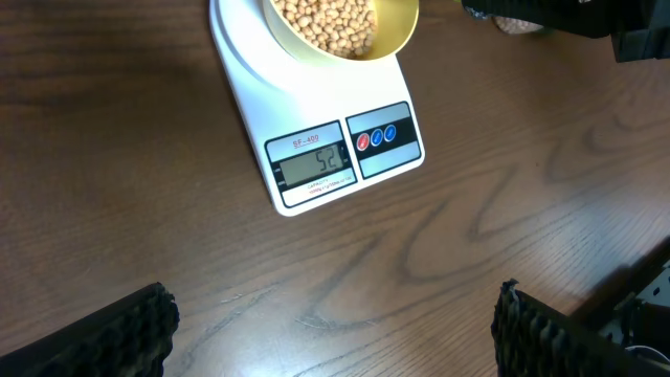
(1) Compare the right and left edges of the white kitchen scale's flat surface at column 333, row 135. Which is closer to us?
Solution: The left edge
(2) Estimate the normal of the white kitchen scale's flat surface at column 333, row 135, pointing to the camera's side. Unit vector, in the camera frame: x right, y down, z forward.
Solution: x=0.41, y=-0.01, z=-0.91
